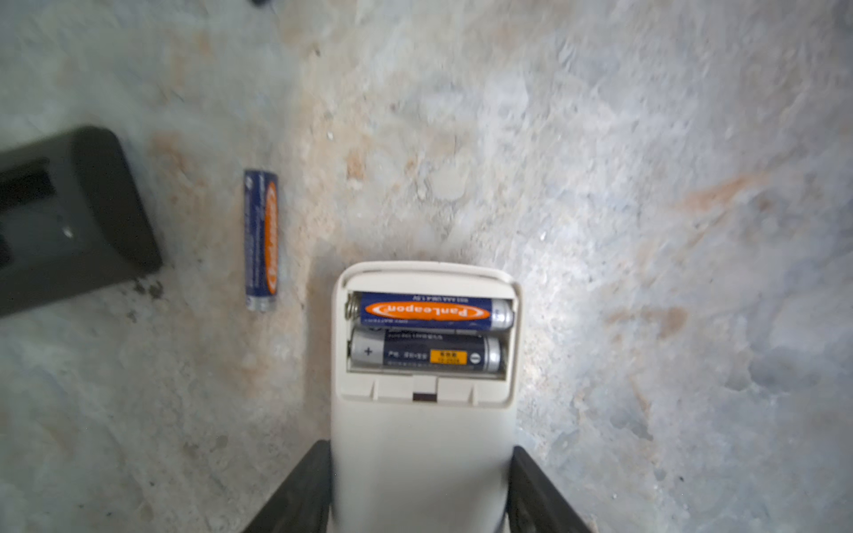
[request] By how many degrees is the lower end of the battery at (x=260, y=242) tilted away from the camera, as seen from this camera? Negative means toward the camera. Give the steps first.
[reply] Ends: lower (x=262, y=311); upper (x=259, y=170)
Axis, upper to lower (right, down, forward): (-0.07, 0.99, 0.11)
Result: 4
